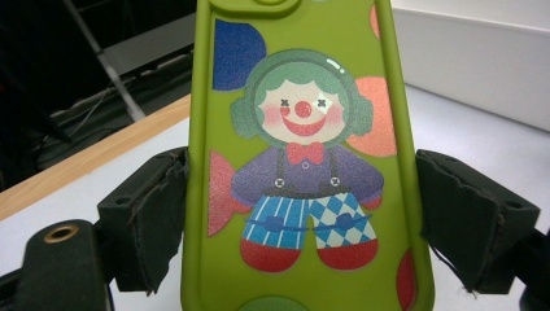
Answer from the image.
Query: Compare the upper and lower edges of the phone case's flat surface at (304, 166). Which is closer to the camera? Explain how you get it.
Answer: Normal (right, down, forward): (0.03, -0.24, -0.97)
Result: the lower edge
